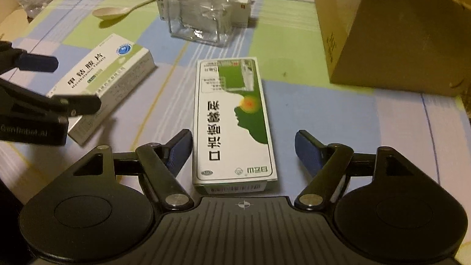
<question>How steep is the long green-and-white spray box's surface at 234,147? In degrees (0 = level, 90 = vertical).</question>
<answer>1°</answer>
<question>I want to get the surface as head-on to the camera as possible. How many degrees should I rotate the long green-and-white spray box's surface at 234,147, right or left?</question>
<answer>turn it 2° right</answer>
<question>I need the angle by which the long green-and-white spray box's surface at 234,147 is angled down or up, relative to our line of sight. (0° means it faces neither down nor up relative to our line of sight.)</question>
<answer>23° up</answer>
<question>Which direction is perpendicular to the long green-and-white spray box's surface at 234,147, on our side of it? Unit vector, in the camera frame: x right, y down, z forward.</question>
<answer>(-0.02, -0.45, -0.89)</answer>
